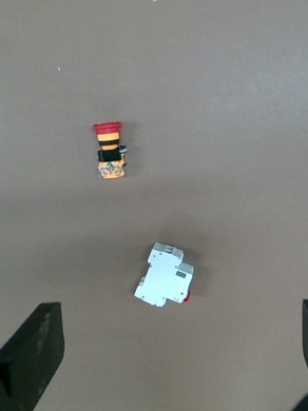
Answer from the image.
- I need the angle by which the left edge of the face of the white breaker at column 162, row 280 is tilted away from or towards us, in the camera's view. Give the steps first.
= Normal (right, down, forward): [-0.15, 0.18, -0.97]
Result: Away from us by 8°.
